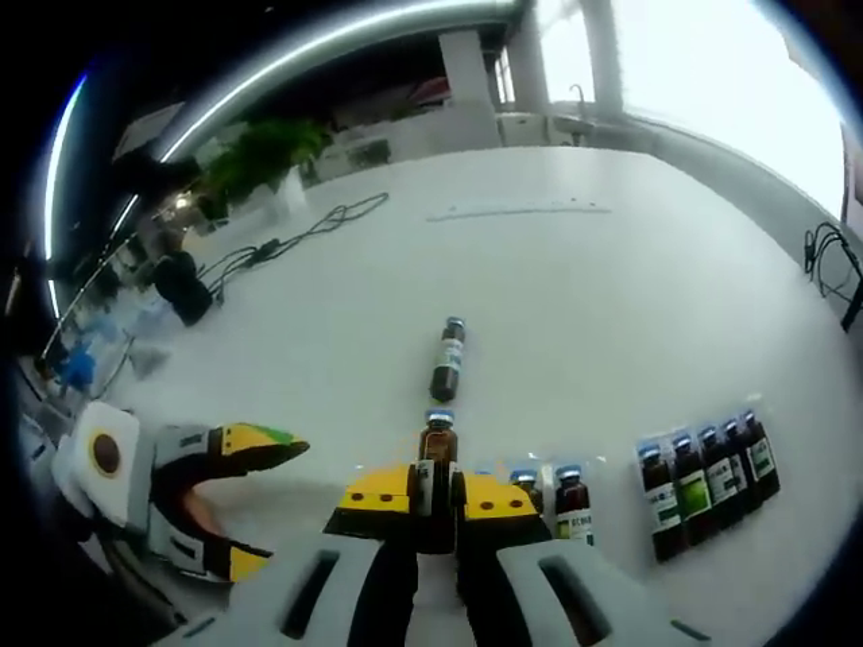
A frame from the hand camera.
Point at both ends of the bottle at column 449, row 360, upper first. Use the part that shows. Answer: column 458, row 318 and column 440, row 402
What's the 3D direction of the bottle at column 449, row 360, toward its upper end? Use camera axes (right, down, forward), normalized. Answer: [0.20, -0.71, 0.68]
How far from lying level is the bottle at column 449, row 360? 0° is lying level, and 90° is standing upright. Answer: 0 degrees
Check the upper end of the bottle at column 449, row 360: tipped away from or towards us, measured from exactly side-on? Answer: away from us
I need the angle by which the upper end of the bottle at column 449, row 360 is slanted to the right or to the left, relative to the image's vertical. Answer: to the right by 12 degrees
